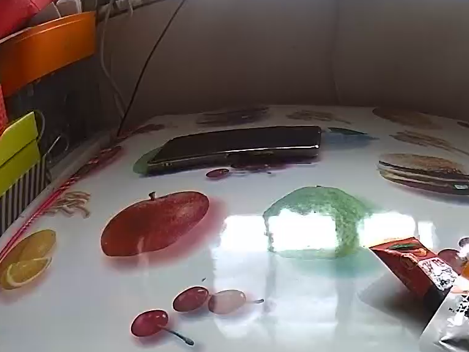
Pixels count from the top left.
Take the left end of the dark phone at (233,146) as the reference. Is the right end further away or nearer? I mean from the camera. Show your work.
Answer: Ends: right (320,139); left (147,162)
Axis, left to right (right, down, forward): [0.98, -0.08, -0.17]
Result: nearer
